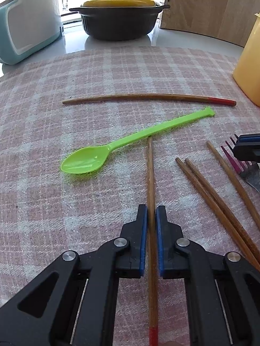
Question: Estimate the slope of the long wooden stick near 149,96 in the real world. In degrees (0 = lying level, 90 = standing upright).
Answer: 1 degree

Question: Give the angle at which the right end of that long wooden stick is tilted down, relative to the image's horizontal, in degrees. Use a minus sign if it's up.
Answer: 0

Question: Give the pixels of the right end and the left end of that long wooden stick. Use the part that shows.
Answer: 236,104 and 62,103

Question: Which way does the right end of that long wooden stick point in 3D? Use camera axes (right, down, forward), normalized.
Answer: (1.00, -0.08, 0.05)

